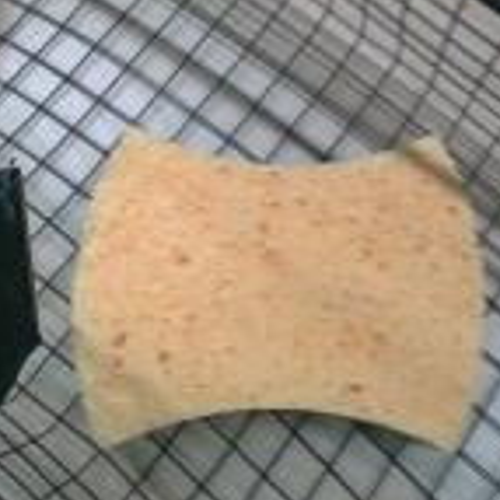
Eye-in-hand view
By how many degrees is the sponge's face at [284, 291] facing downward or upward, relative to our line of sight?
upward by 11 degrees
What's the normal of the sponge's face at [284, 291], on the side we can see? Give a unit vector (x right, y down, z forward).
(-0.02, -0.25, -0.97)
